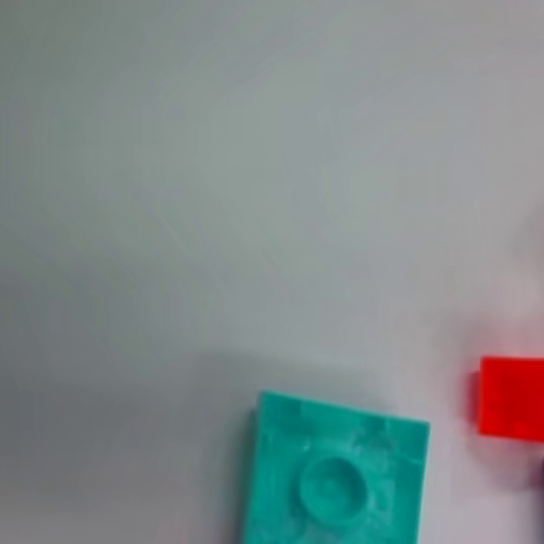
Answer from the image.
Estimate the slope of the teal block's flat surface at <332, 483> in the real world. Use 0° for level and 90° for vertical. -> 4 deg.
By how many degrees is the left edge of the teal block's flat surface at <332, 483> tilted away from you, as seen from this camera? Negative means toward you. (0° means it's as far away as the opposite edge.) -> -8
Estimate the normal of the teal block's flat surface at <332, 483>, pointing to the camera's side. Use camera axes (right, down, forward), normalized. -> [0.08, -0.14, -0.99]
